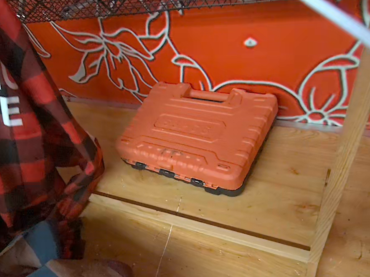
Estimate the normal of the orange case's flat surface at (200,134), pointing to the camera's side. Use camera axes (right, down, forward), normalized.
[-0.24, -0.68, -0.69]
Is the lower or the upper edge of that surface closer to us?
Lower.
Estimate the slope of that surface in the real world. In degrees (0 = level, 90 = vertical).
0 degrees.
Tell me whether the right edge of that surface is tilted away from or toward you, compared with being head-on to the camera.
Toward.
